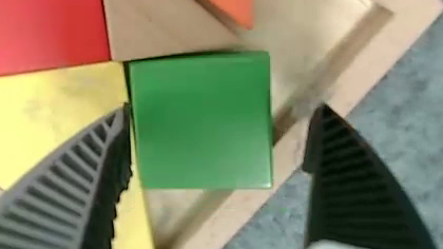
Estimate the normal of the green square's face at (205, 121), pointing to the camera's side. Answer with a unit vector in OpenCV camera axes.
x=0.04, y=0.48, z=-0.88

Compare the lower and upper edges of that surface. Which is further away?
Lower.

